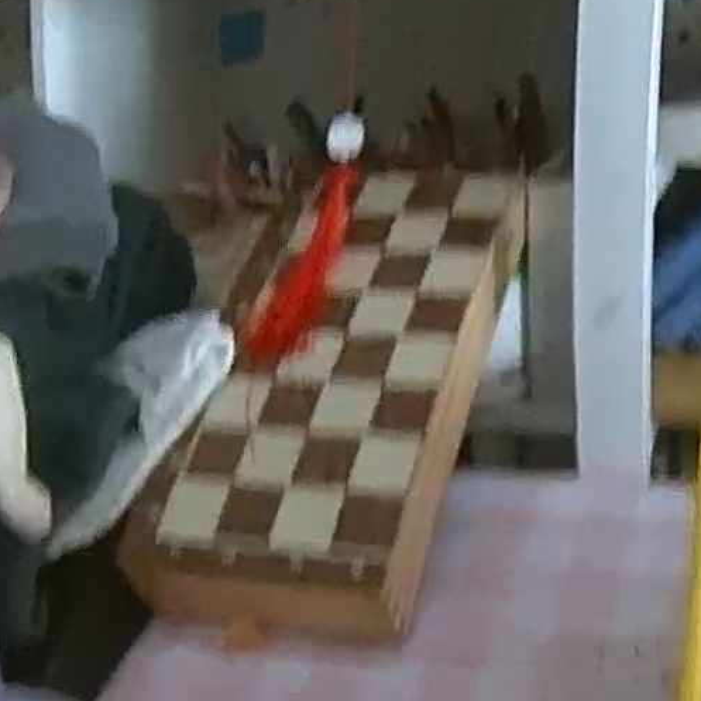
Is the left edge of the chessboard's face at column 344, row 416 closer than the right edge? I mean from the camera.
nope

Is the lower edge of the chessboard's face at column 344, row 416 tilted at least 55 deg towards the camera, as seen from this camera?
nope

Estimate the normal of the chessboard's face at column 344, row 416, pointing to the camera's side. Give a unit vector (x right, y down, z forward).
(-0.26, -0.67, -0.69)

